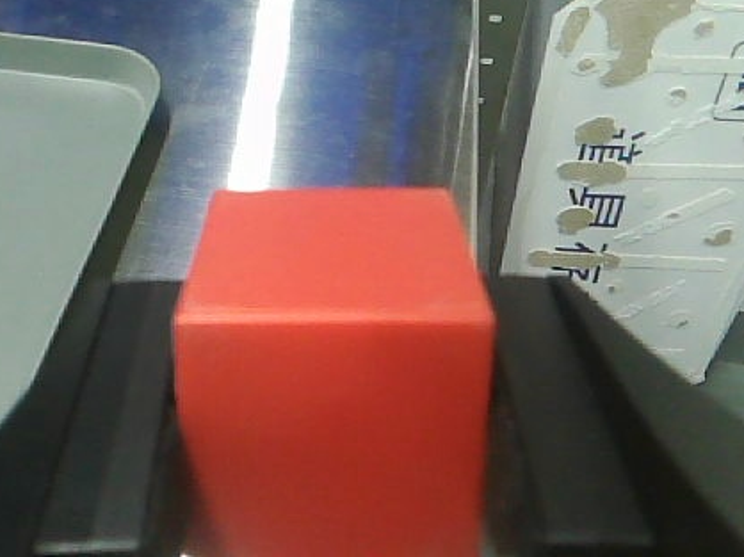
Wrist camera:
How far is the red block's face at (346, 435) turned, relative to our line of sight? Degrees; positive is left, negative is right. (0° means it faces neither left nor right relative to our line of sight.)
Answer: -4
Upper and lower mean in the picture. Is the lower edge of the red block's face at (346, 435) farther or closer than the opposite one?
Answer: Farther.
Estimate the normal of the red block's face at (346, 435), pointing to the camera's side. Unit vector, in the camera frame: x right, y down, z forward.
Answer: x=0.08, y=0.56, z=-0.83
